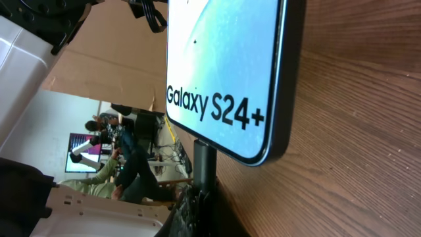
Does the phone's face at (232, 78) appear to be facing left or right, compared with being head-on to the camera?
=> left
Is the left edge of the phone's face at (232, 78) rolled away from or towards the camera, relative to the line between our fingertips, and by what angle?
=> 50° away from the camera
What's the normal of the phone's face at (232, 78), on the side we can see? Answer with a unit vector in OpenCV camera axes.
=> (-0.77, 0.01, -0.64)
